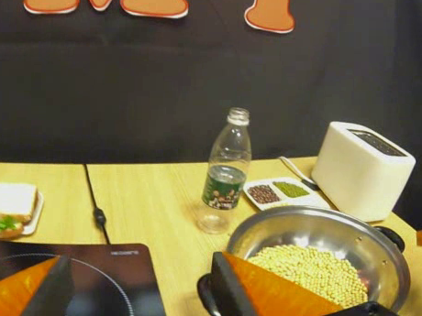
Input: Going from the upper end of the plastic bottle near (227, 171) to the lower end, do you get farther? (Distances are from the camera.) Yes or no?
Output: yes
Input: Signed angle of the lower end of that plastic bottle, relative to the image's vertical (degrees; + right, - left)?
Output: -15
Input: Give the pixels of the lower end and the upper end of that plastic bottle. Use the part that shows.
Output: (209, 232) and (241, 108)
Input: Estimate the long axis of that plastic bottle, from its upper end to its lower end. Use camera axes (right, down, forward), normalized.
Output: x=-0.18, y=0.93, z=0.33
